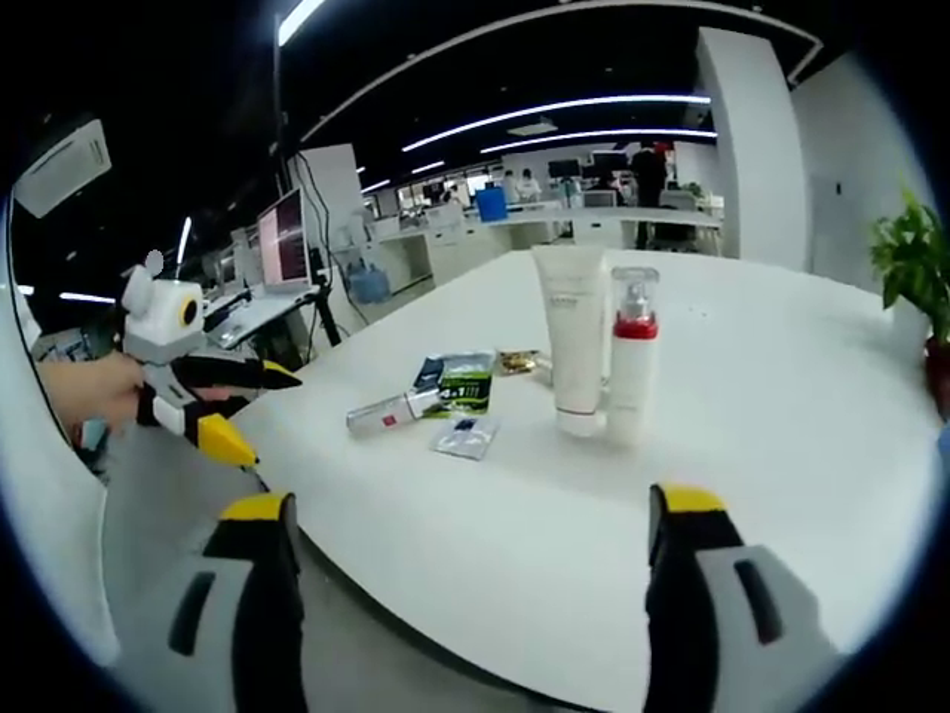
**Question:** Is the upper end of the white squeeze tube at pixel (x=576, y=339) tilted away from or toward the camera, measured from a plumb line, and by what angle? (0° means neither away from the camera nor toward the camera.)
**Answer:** 3° away from the camera

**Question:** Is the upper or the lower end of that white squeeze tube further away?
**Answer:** the lower end

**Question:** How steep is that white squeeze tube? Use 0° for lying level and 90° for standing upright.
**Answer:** 87°

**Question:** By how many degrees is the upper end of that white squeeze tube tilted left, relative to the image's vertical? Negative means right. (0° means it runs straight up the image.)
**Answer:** 3

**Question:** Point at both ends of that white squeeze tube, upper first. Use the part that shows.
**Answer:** (x=567, y=243) and (x=578, y=436)

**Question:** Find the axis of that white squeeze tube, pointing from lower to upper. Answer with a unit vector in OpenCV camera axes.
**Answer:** (-0.19, -0.89, -0.42)

